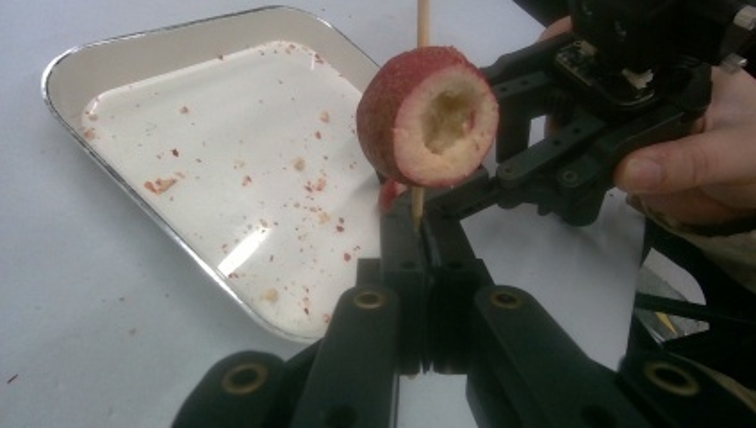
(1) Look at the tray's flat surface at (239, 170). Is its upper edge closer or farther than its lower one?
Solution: Farther.
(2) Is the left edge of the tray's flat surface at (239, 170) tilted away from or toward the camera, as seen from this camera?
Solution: Toward.
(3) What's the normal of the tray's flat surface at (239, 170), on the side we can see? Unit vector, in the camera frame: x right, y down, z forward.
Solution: x=0.42, y=-0.52, z=-0.75
